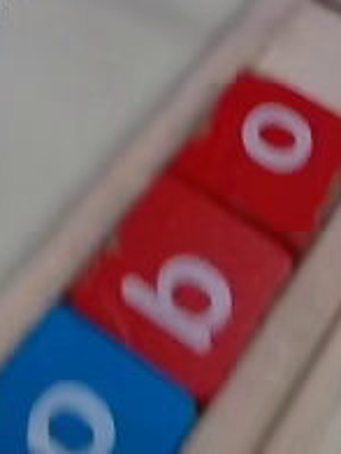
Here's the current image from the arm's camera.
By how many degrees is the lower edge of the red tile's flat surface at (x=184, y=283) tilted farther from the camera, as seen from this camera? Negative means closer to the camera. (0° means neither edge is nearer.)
-23
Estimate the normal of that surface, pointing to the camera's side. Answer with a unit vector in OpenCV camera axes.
(0.10, -0.44, -0.89)
